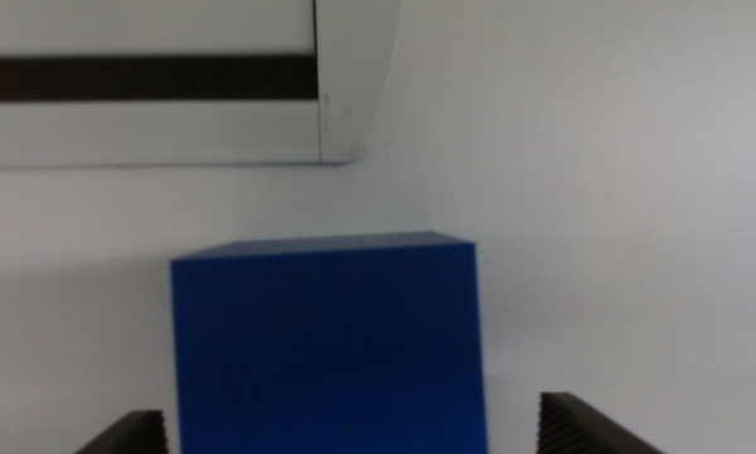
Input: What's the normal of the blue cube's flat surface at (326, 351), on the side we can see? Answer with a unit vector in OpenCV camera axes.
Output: x=0.04, y=0.05, z=-1.00
